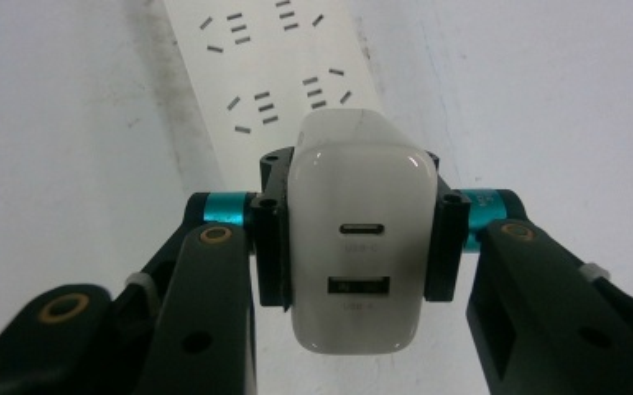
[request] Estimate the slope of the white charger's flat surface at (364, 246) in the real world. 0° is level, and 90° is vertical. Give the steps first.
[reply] Normal (right, down, forward): x=0.03, y=0.35, z=-0.94
Up: x=0.12, y=-0.06, z=-0.99
Result: 24 degrees
